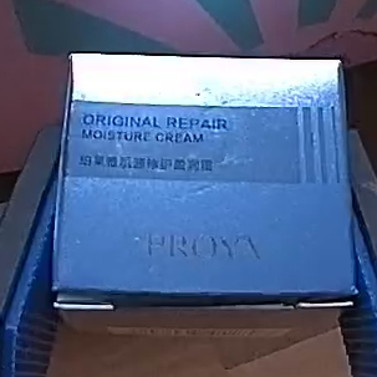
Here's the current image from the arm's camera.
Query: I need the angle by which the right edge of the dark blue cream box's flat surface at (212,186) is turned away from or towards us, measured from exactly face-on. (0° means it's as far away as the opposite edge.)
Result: away from us by 3 degrees
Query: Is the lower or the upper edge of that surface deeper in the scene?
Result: the upper edge
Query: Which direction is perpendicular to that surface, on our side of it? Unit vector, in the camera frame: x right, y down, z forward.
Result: (0.02, -0.23, -0.97)
